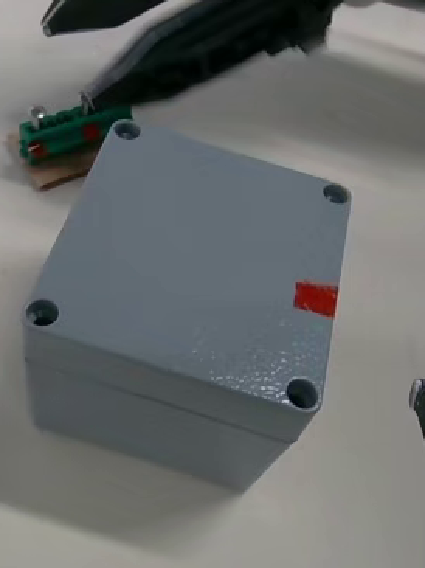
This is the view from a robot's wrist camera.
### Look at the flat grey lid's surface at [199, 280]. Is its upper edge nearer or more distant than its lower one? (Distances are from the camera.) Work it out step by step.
Normal (right, down, forward): [0.23, -0.59, -0.78]
Result: More distant.

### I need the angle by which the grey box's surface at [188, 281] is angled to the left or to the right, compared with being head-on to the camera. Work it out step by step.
Normal (right, down, forward): [0.23, -0.59, -0.78]
Result: Right by 14 degrees.

